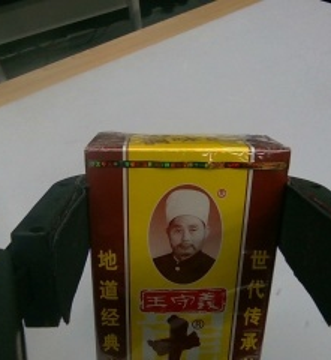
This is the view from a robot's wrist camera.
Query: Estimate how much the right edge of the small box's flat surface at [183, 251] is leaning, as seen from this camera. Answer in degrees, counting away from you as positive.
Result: 6
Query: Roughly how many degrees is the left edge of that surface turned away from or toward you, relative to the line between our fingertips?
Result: 1° toward
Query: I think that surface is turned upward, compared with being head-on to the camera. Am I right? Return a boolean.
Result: False
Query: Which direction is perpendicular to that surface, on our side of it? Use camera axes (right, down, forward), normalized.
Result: (0.05, 0.24, -0.97)
